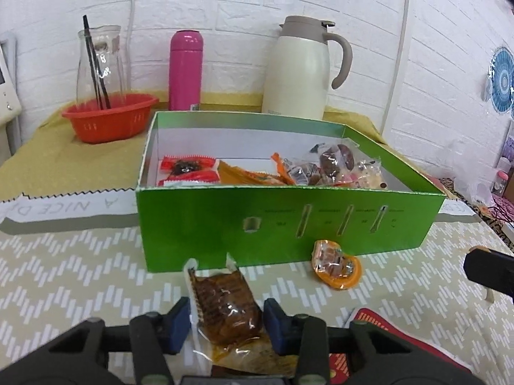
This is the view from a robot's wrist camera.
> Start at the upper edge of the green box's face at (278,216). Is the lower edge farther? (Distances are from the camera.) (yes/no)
yes
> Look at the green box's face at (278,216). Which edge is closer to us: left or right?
left
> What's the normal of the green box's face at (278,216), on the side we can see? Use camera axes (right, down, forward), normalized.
x=0.26, y=0.51, z=-0.82
